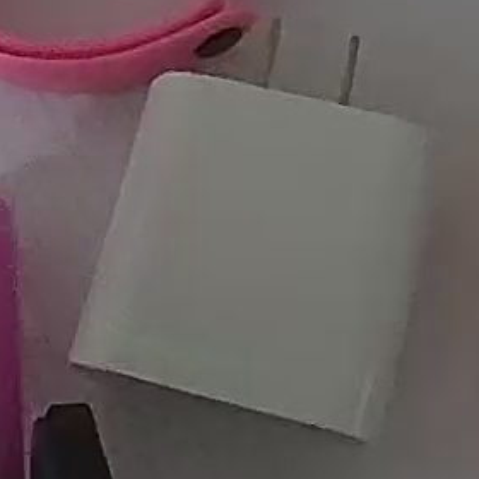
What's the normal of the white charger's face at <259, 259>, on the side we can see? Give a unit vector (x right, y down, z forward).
[0.00, -0.24, -0.97]
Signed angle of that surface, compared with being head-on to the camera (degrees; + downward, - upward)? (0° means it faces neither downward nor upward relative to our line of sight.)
-13
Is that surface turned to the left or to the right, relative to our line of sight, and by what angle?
To the right by 1 degree
